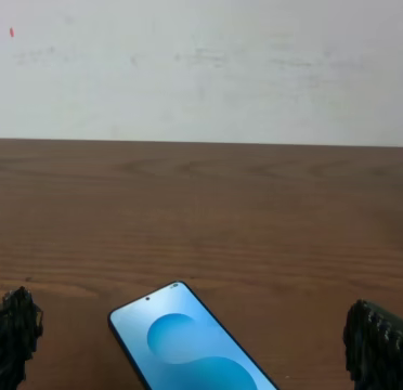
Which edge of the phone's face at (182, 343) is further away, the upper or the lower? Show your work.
Normal (right, down, forward): x=0.06, y=-0.85, z=-0.53
Result: Upper.
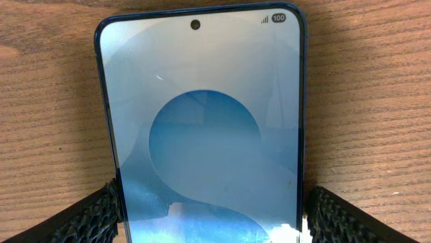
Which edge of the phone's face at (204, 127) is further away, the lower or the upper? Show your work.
Normal (right, down, forward): x=-0.05, y=0.23, z=-0.97
Result: Lower.
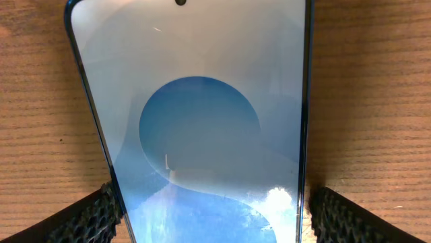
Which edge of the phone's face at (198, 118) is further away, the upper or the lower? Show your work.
Normal (right, down, forward): x=-0.04, y=0.34, z=-0.94
Result: Lower.
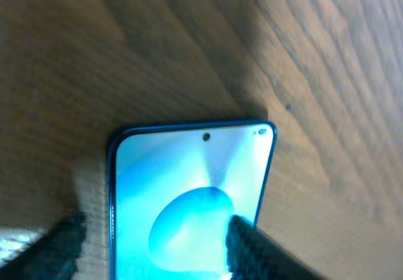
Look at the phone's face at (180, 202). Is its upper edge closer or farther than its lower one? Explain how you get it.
Normal (right, down, forward): x=0.51, y=0.31, z=-0.80
Result: Closer.
